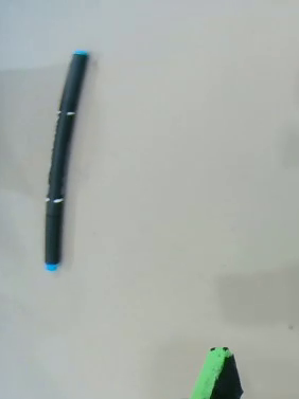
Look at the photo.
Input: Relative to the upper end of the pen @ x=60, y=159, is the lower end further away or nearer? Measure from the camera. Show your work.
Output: Ends: lower x=52, y=270; upper x=82, y=51
Axis, upper to lower (right, down, forward): [-0.15, 0.95, 0.27]
Result: further away
